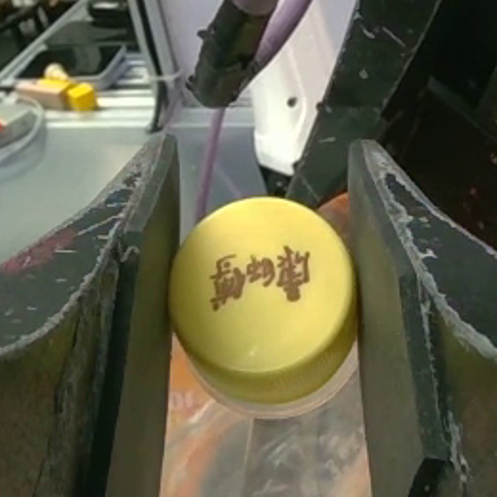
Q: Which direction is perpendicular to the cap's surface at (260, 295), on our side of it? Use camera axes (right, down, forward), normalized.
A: [-0.13, -0.34, -0.93]
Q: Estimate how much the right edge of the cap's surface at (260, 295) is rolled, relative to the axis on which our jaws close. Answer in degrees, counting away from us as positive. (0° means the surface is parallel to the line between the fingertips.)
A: -5
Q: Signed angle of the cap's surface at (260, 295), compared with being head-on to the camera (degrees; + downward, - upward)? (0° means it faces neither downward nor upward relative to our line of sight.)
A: -17
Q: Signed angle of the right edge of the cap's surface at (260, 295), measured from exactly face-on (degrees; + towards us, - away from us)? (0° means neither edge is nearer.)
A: 7
